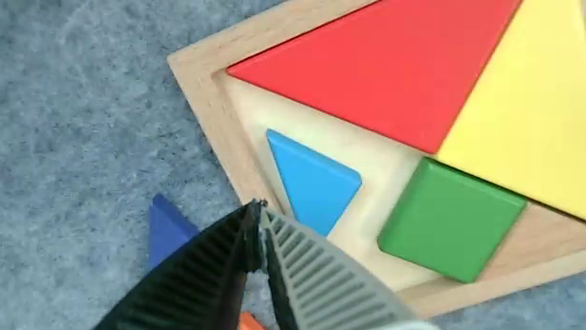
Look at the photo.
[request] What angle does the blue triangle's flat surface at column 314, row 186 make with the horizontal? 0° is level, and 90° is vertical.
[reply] 1 degree
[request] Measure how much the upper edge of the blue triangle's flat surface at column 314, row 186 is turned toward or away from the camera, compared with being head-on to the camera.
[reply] 27 degrees toward
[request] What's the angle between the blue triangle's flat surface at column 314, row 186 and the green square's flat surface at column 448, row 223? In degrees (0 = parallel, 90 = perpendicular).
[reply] 1 degree
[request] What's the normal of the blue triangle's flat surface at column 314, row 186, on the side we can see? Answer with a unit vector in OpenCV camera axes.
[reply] [-0.03, 0.41, -0.91]
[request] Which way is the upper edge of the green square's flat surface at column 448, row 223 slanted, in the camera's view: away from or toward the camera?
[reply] toward
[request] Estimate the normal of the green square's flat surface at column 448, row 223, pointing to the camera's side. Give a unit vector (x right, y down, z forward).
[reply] [-0.02, 0.39, -0.92]
